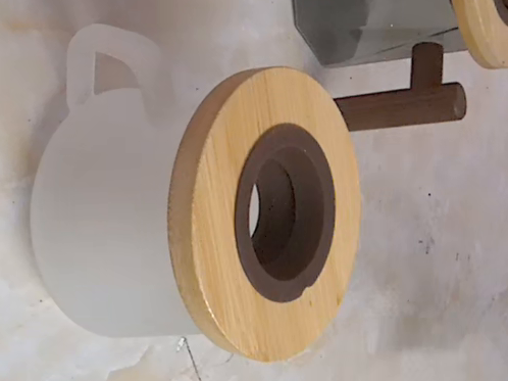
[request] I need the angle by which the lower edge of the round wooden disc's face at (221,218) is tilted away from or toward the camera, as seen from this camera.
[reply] 5 deg away from the camera
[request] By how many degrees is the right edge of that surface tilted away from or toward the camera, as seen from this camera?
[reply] 48 deg away from the camera
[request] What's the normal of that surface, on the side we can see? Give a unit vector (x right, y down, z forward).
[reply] [0.77, 0.03, -0.63]
